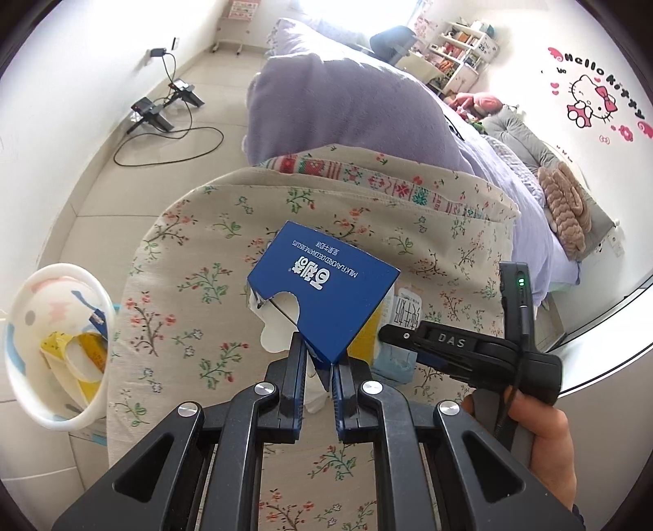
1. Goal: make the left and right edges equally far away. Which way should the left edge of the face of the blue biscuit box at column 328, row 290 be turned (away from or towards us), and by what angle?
Turn it towards us by 27 deg
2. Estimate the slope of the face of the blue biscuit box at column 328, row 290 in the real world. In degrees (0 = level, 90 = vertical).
49 deg
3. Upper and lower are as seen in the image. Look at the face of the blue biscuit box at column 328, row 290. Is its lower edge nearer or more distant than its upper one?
Nearer
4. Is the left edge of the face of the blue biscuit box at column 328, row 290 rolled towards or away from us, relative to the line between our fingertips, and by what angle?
Away from us by 28 deg
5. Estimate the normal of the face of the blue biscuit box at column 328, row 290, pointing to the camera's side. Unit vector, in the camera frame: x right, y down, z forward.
x=-0.43, y=-0.47, z=-0.77
